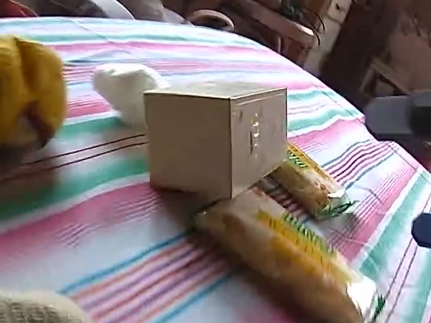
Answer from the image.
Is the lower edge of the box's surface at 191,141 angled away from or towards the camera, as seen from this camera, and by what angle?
7° away from the camera.
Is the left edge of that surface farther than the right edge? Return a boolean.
True
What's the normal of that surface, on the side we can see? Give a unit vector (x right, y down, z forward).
[-0.37, 0.15, -0.92]
